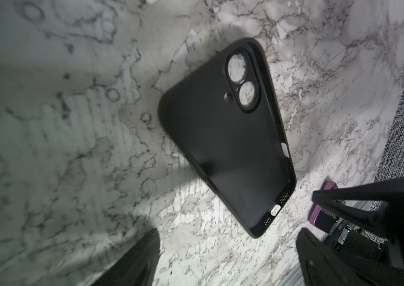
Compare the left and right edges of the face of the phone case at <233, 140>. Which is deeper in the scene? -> the right edge
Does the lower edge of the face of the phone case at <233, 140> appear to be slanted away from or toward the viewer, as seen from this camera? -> away from the viewer
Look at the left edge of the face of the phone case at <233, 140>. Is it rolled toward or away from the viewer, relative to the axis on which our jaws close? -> toward the viewer
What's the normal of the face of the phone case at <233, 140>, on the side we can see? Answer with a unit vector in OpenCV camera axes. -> (0.45, 0.24, -0.86)
